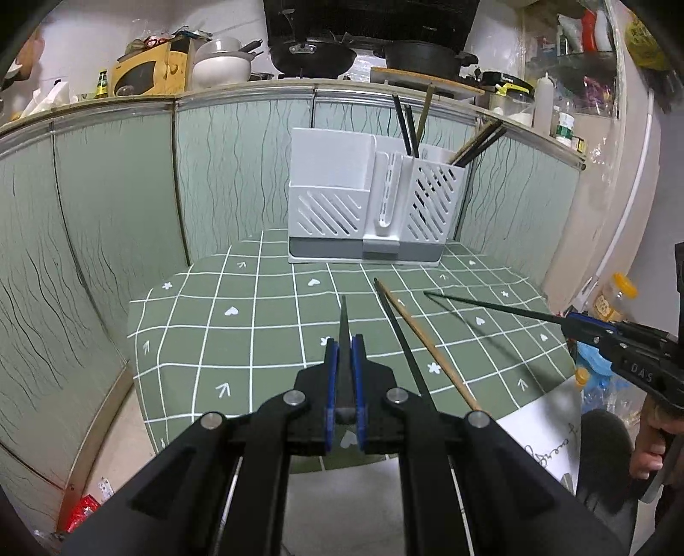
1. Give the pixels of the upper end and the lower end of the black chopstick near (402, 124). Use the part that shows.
(394, 94) and (409, 155)
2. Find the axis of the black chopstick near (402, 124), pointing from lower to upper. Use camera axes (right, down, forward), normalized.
x=-0.32, y=-0.62, z=-0.72
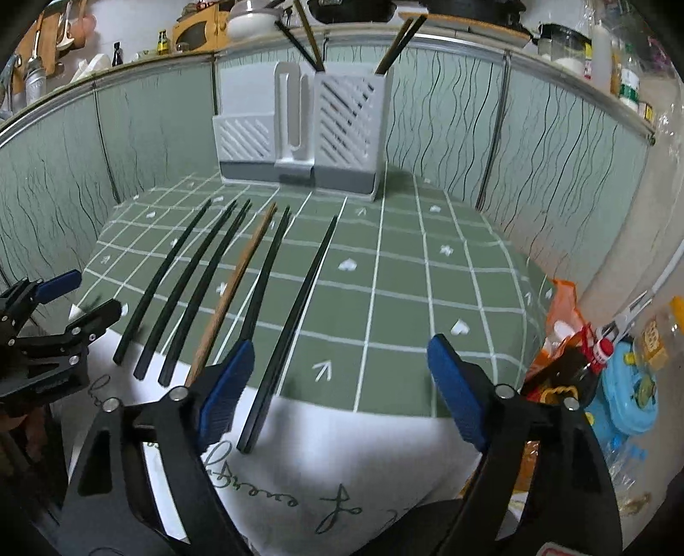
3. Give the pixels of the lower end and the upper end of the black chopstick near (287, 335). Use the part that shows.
(243, 453) and (336, 216)
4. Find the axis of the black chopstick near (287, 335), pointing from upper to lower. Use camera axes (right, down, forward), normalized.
x=-0.20, y=0.68, z=-0.70
